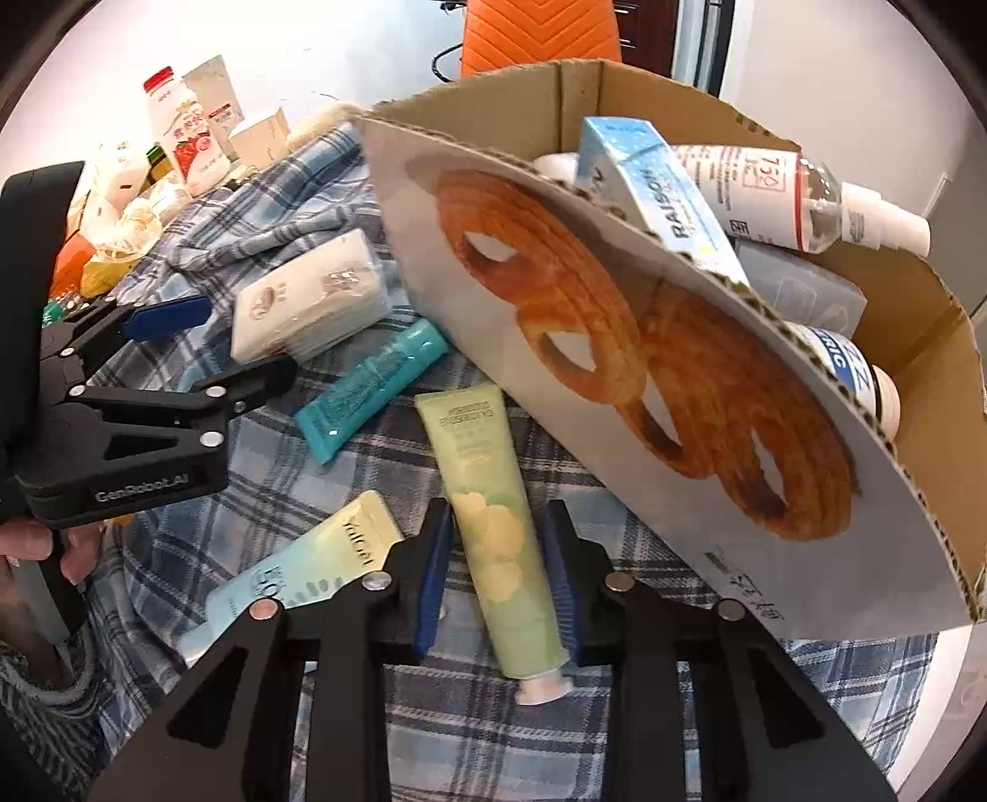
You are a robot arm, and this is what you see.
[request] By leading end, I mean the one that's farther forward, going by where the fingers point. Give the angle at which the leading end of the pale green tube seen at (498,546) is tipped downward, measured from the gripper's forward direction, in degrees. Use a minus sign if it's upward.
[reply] -50
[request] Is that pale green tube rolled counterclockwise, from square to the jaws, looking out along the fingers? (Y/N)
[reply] Y
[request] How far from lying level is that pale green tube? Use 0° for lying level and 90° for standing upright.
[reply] 1 degree.
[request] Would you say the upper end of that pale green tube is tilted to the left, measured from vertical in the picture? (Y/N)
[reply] Y
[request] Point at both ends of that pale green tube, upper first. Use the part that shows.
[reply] (456,385) and (543,703)
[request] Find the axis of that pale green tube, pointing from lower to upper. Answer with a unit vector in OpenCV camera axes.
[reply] (-0.26, -0.86, 0.44)
